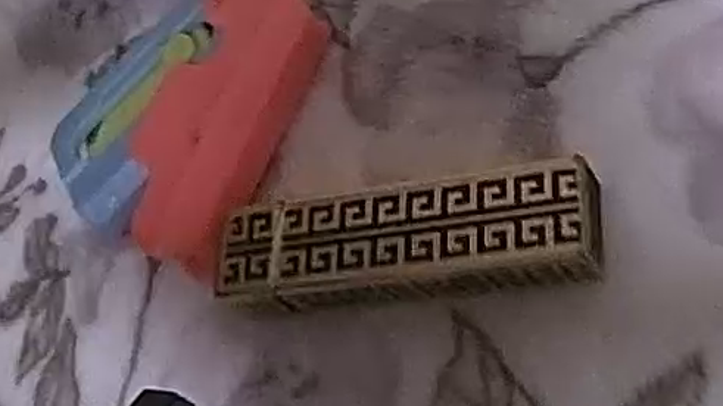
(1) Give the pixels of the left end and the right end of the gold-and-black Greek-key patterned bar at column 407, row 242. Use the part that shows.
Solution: column 213, row 262 and column 602, row 219
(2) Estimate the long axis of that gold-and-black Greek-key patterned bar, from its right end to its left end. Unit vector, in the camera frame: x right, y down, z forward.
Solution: [-0.90, 0.12, 0.42]
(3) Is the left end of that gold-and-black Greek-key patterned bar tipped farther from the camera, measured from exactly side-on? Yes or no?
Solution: yes
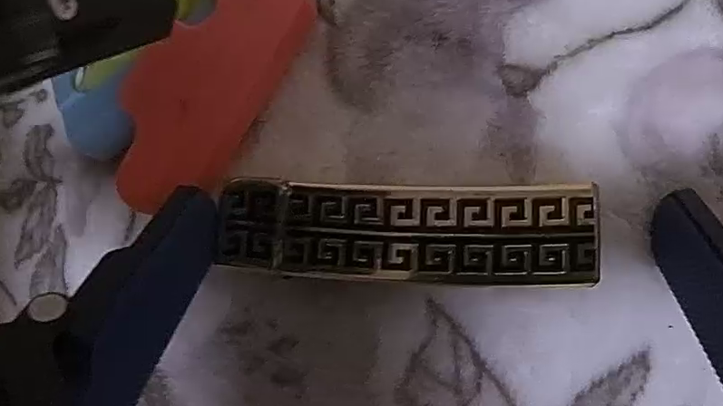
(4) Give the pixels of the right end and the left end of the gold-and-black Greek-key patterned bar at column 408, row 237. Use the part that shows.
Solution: column 600, row 231 and column 217, row 226
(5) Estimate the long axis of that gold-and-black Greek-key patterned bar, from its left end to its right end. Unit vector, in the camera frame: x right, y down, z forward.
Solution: [0.97, 0.02, -0.25]
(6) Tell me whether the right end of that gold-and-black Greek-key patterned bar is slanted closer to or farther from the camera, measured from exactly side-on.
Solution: closer
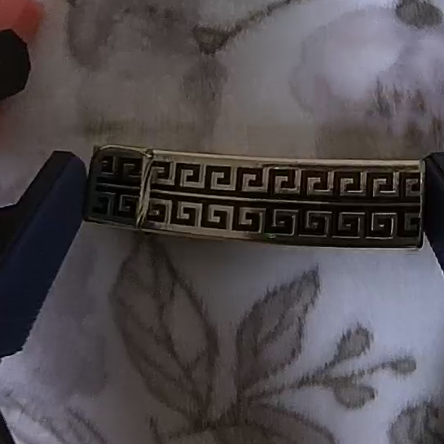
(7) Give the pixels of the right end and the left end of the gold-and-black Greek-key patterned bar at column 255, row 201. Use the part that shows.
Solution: column 424, row 210 and column 88, row 179
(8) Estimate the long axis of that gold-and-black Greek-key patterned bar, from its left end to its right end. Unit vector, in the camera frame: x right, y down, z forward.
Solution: [0.97, 0.11, -0.22]
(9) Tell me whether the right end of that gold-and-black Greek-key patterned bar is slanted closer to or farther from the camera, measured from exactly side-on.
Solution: closer
